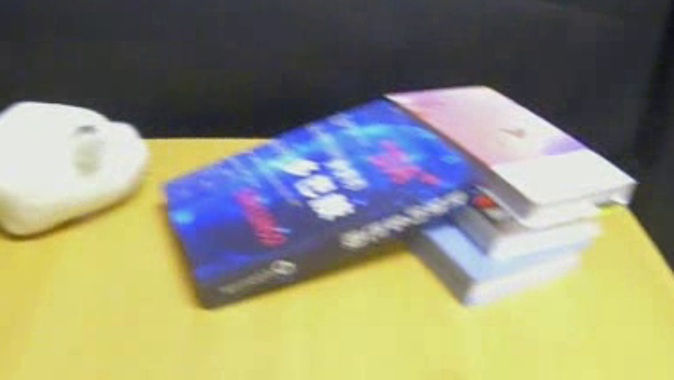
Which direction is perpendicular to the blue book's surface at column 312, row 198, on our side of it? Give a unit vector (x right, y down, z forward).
(-0.15, -0.77, -0.62)
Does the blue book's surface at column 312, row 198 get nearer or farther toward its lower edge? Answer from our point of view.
Nearer.
